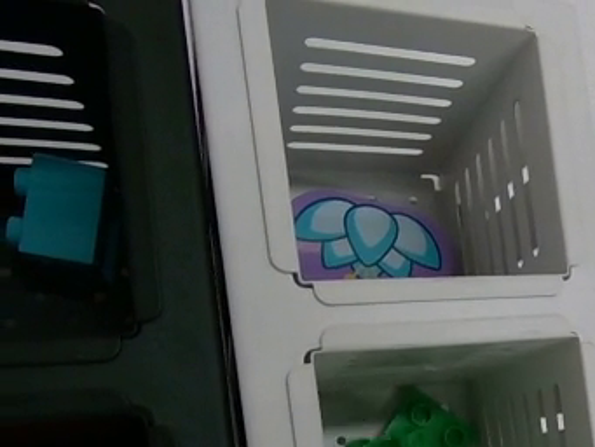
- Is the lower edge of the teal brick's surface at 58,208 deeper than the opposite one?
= nope
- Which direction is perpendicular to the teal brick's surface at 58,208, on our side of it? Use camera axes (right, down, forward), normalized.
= [0.10, -0.32, -0.94]
